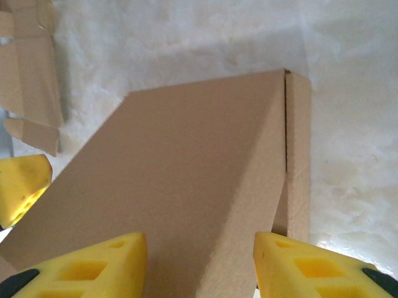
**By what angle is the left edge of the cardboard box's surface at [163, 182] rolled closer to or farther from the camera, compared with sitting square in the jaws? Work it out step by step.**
Normal (right, down, forward): (-0.39, -0.65, -0.64)
Line between the fingertips: (1.00, 0.00, 0.00)
Result: farther by 23°

